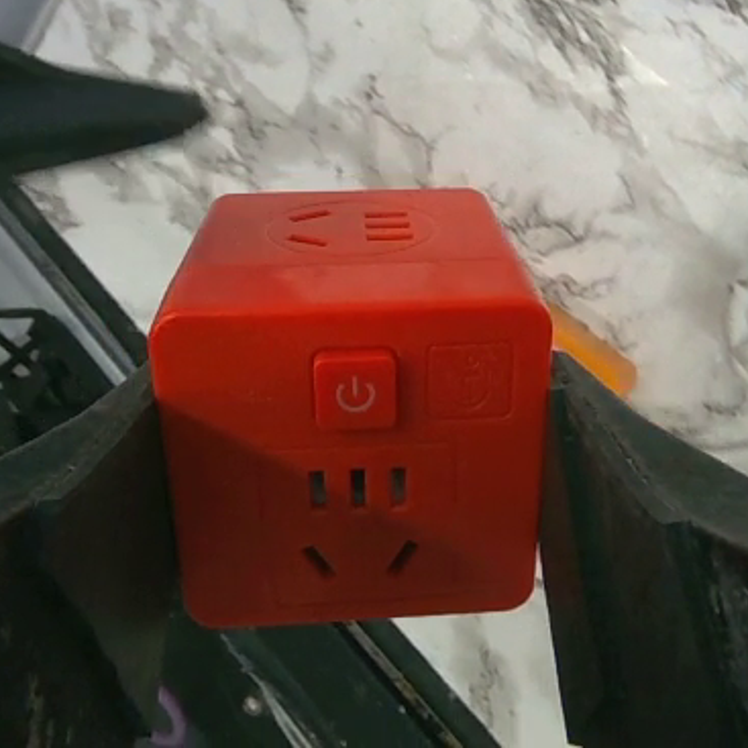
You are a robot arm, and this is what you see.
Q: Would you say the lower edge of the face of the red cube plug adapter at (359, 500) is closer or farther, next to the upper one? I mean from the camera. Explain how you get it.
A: Normal (right, down, forward): (0.03, 0.42, -0.91)
Result: Farther
